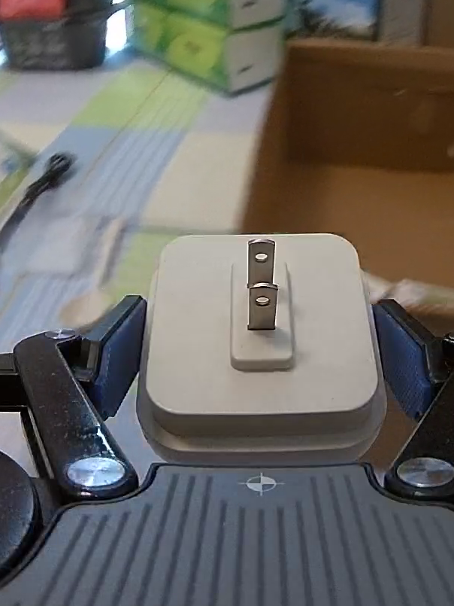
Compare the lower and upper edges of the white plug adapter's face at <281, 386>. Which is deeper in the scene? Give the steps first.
Normal (right, down, forward): x=-0.07, y=-0.63, z=-0.78
Result: upper
